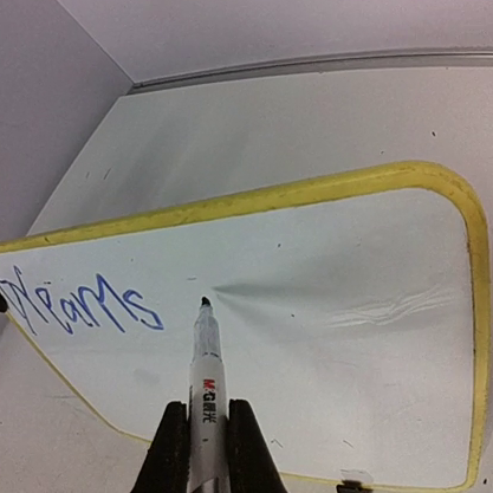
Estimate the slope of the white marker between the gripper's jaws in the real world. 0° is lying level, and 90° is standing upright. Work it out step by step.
Ends: upper (x=207, y=297); lower (x=210, y=492)
Axis, lower to upper (right, down, forward): x=-0.10, y=-0.32, z=0.94
Up: x=-0.48, y=-0.48, z=-0.73
Result: 29°
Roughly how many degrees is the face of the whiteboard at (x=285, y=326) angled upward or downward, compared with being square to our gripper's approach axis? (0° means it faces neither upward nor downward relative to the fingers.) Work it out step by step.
Normal (right, down, forward): x=-0.35, y=0.61, z=-0.72
Fingers: x=-0.08, y=-0.52, z=0.85
Result: downward by 10°
